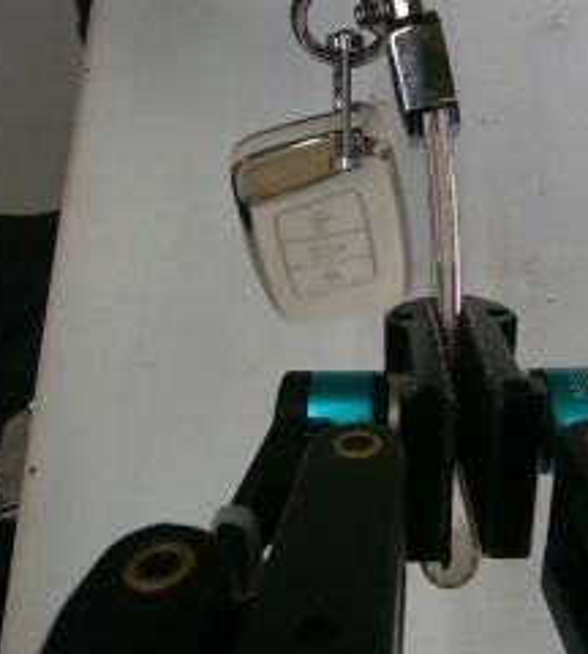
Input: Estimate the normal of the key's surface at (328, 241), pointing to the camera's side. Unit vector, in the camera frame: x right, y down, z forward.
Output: x=-0.07, y=0.60, z=-0.80
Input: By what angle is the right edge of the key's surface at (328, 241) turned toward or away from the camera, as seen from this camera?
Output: Toward by 2°
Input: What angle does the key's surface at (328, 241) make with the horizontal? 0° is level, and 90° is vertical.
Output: 56°
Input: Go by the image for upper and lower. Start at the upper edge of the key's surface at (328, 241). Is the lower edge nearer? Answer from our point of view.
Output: Nope
